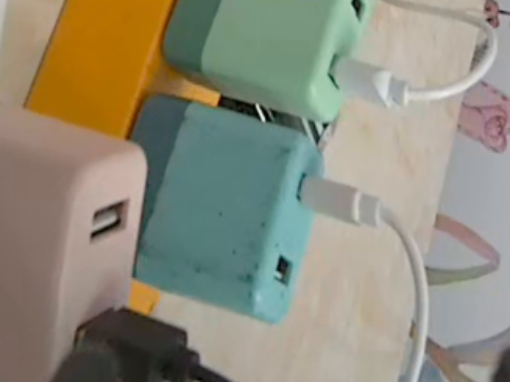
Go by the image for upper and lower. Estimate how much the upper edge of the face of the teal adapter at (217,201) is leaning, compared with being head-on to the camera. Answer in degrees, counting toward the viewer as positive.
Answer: -12
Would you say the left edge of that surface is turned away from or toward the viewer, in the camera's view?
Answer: away from the viewer
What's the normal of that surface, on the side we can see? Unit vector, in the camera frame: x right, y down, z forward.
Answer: x=-0.29, y=-0.21, z=-0.94
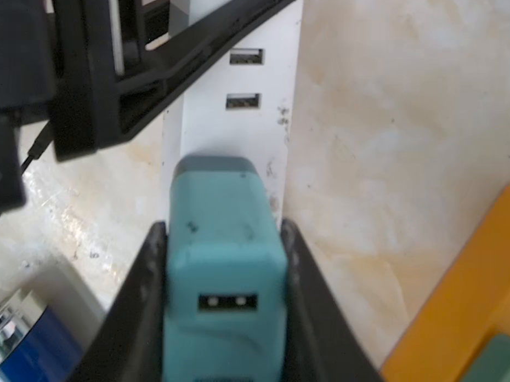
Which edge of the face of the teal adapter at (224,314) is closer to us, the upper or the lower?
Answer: the upper edge
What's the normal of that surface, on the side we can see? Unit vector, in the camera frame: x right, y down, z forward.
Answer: x=0.14, y=0.39, z=-0.91
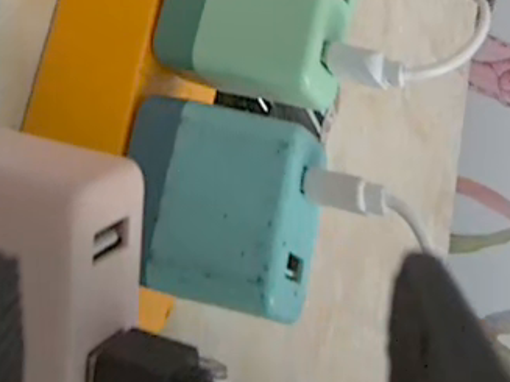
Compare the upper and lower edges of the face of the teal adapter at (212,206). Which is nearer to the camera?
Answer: the lower edge
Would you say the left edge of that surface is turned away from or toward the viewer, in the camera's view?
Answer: away from the viewer
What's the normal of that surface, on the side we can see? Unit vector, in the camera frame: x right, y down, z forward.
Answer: x=-0.32, y=-0.15, z=-0.94
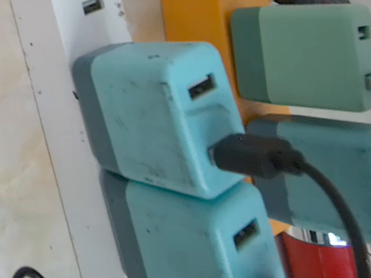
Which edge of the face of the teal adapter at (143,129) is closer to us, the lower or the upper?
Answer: the upper edge
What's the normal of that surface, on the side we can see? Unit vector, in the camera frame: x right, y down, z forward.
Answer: x=-0.57, y=0.42, z=-0.71
